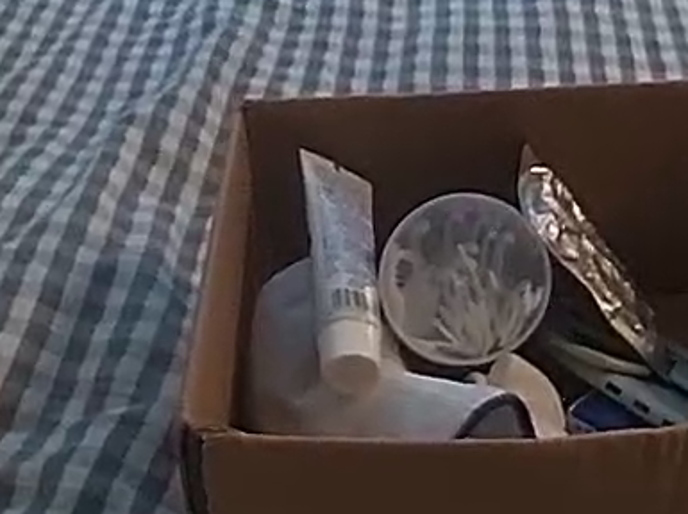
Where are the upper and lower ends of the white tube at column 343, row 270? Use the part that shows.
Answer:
column 330, row 148 and column 356, row 393
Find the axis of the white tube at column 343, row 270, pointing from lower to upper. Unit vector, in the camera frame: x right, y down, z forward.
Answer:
x=-0.07, y=-0.65, z=0.76
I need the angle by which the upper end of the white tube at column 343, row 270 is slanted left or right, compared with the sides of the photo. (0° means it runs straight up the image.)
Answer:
6 deg left.
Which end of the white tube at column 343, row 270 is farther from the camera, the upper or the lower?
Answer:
Upper.
